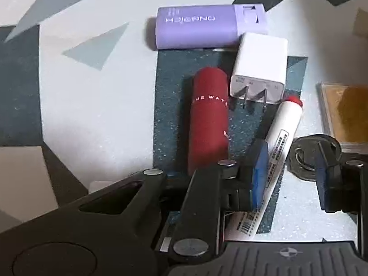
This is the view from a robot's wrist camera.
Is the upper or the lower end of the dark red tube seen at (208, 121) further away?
upper
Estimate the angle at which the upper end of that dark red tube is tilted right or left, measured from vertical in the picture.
right by 5°
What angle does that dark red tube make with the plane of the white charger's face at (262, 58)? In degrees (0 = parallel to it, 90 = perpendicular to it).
1°
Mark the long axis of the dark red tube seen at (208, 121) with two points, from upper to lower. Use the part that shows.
(213, 67) and (204, 176)
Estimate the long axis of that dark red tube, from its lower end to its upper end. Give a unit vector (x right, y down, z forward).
[0.12, -0.86, 0.50]
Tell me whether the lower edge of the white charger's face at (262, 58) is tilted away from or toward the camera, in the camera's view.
toward
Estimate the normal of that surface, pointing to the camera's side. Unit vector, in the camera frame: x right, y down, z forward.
[-0.06, -0.53, -0.85]
